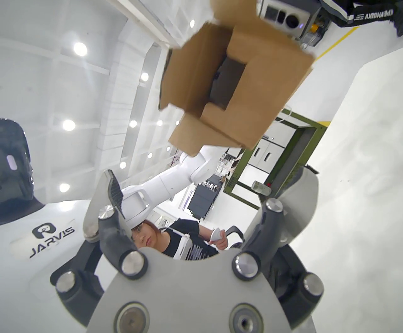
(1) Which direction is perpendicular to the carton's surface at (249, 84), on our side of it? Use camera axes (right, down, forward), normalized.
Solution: x=-0.33, y=0.53, z=-0.78
